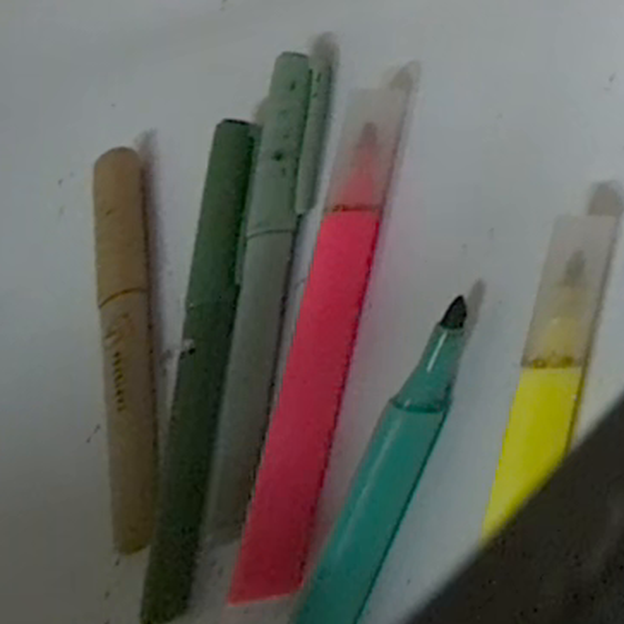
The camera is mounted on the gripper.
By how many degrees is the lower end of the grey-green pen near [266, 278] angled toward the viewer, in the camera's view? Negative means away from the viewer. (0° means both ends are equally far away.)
7
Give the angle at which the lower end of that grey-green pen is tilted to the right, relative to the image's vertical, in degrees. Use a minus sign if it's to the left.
-9
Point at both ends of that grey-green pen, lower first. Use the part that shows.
[222, 538] and [303, 51]
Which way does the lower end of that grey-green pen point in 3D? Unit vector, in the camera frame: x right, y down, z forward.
[0.00, 1.00, -0.10]
